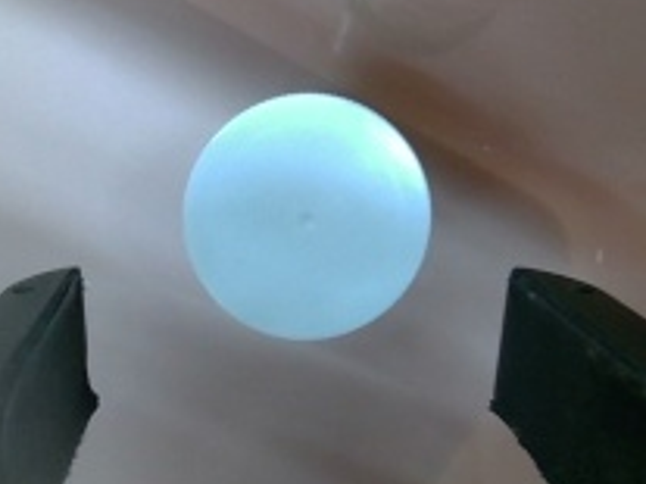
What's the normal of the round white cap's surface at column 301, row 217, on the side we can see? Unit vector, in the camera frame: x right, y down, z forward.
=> (0.07, 0.07, -0.99)
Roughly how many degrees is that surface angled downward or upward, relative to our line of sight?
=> down by 2 degrees
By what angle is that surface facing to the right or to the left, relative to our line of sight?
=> right by 2 degrees
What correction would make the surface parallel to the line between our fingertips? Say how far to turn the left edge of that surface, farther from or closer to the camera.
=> turn it closer to the camera by 4 degrees
